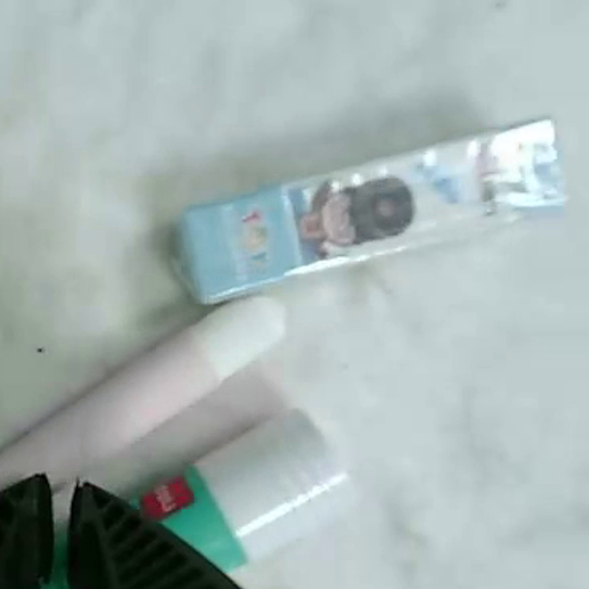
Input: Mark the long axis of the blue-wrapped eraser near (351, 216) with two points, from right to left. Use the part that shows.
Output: (560, 160) and (176, 263)
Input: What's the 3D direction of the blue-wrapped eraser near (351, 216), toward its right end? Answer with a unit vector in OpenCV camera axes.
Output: x=0.95, y=-0.24, z=0.18
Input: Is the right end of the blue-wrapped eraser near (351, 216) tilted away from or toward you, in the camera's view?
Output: Away.
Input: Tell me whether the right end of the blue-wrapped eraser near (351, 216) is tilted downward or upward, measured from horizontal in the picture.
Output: Up.
